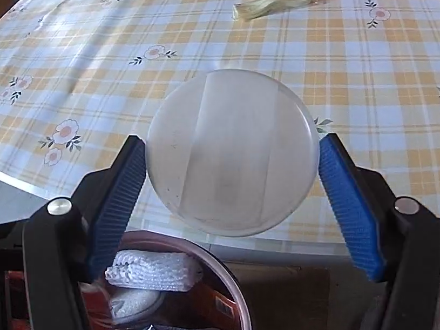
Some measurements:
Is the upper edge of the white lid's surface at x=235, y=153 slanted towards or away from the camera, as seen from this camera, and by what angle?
10° away from the camera
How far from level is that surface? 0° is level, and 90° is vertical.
22°
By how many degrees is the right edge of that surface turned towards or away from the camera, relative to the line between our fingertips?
6° towards the camera
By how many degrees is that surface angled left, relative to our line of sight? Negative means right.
5
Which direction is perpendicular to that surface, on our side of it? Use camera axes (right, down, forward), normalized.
x=-0.14, y=-0.15, z=-0.98
